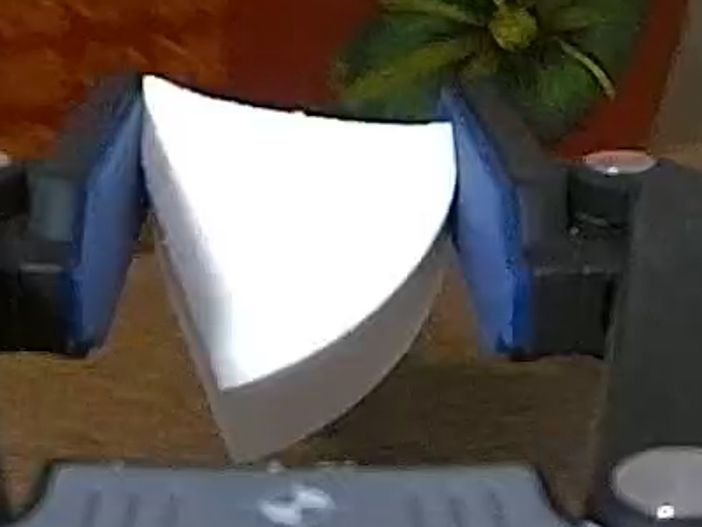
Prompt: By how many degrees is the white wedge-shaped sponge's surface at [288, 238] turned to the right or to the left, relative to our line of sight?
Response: 1 deg to the right

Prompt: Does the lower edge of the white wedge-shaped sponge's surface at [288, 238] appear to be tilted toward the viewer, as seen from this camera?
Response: yep

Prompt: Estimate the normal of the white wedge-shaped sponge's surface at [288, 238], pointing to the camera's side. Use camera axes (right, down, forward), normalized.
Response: [0.06, -0.42, -0.91]

